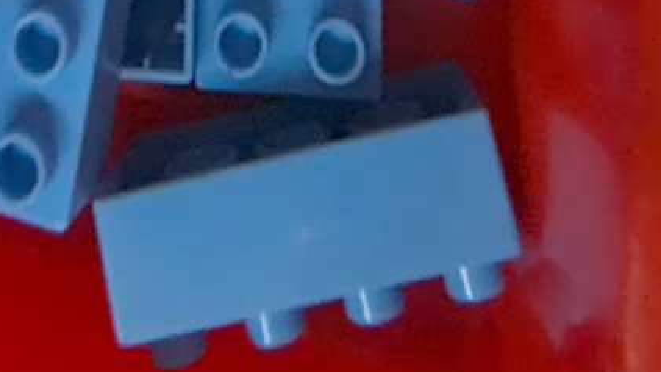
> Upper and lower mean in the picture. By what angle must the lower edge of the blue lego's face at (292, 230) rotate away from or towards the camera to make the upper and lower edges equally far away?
Turn it towards the camera by 18 deg.
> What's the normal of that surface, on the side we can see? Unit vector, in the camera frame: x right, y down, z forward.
x=-0.02, y=0.28, z=-0.96
